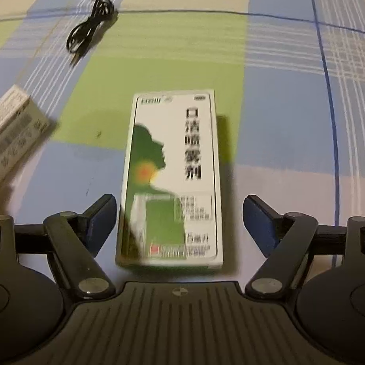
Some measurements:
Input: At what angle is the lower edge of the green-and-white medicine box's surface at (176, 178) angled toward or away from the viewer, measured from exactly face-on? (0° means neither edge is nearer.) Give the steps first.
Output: Normal (right, down, forward): (-0.08, -0.42, -0.90)
Result: 26 degrees toward.
